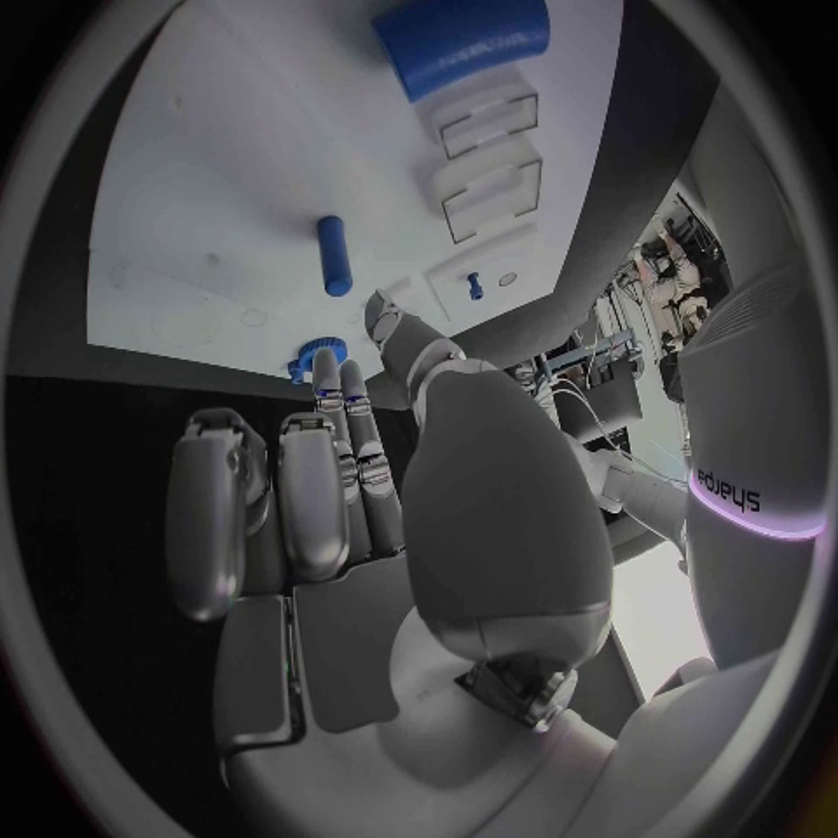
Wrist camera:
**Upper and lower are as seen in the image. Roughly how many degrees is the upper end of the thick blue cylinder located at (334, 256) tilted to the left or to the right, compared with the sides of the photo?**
Left by 8°.

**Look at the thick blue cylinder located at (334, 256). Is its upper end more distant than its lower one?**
Yep.

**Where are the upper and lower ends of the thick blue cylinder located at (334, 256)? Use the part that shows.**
(328, 216) and (340, 296)

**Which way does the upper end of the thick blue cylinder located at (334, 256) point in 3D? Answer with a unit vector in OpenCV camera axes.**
(-0.29, -0.95, 0.15)

